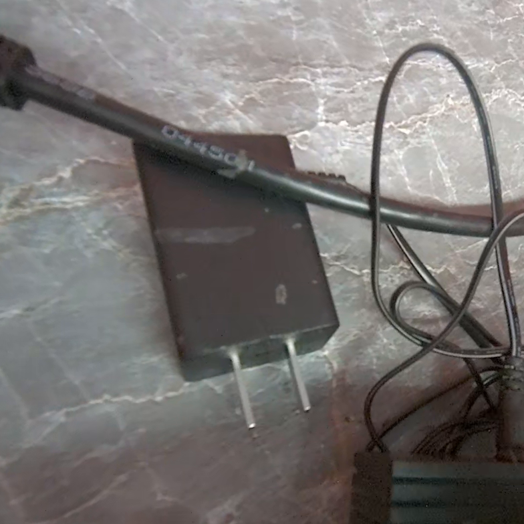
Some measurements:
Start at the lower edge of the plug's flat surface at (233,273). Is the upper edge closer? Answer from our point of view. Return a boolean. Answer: false
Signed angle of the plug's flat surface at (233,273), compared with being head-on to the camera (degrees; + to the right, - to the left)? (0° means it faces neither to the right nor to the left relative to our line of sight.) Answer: 2
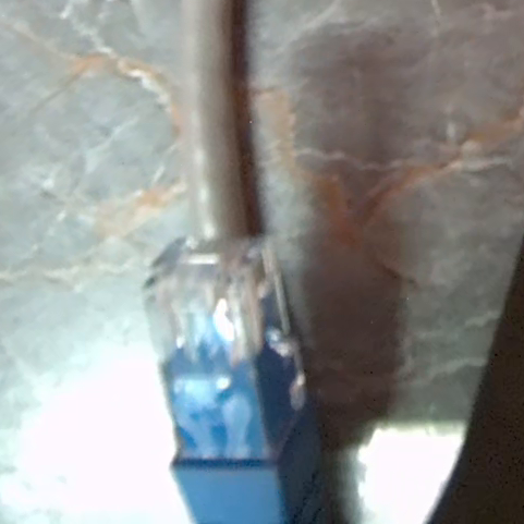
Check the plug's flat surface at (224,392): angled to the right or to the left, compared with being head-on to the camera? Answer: to the left
